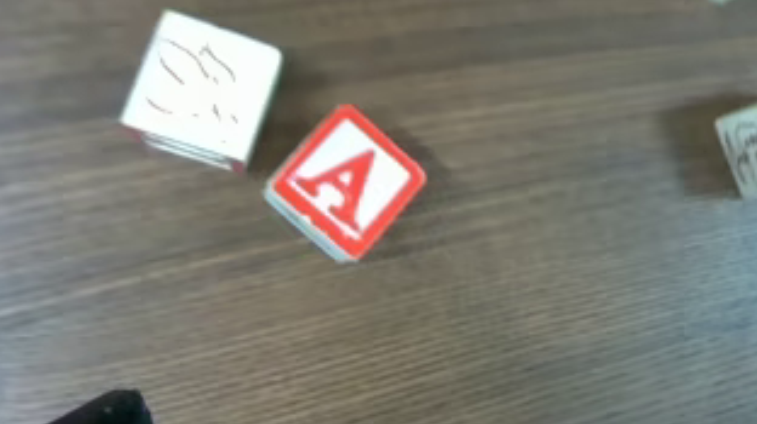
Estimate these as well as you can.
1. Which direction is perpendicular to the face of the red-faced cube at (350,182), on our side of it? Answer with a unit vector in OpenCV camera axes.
(0.16, -0.07, -0.99)
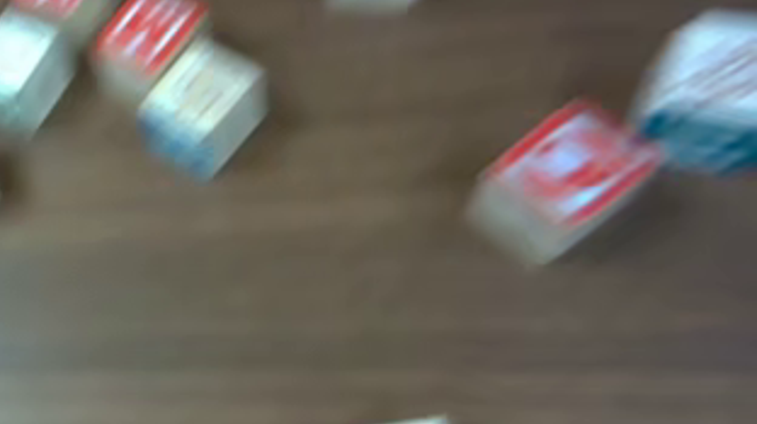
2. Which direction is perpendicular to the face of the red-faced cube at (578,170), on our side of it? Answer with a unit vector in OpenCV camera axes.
(0.09, -0.39, -0.92)
